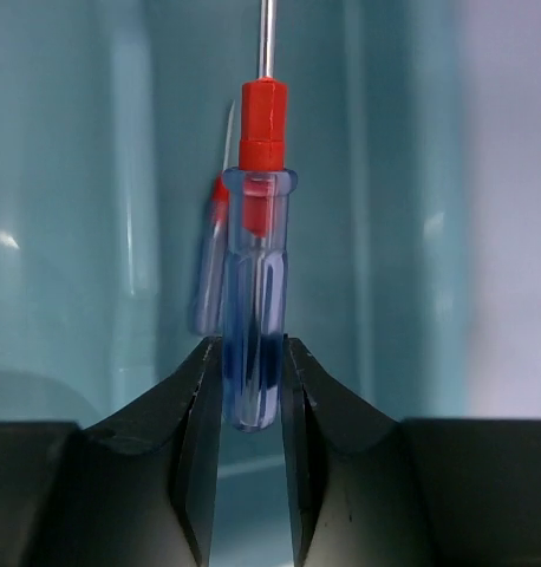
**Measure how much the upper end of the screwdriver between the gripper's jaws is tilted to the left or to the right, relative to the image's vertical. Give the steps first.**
Ends: upper [268, 0]; lower [249, 431]
Result: 2 degrees right

